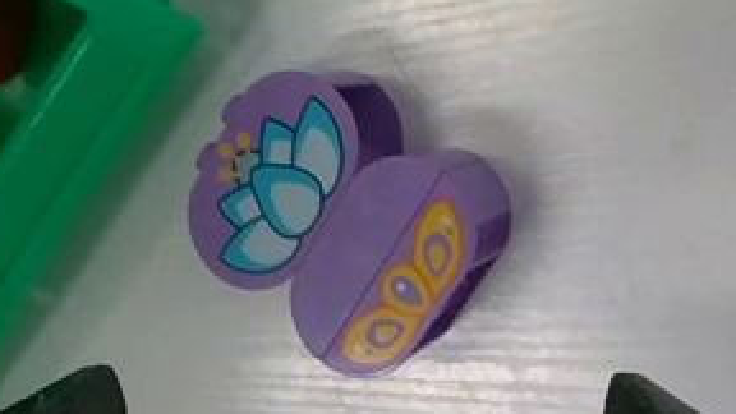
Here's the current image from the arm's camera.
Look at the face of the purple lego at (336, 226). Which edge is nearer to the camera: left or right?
Right.

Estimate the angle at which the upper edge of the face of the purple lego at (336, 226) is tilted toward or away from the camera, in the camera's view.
8° toward.

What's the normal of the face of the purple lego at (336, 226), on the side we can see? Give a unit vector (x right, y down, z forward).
(-0.41, 0.10, -0.91)

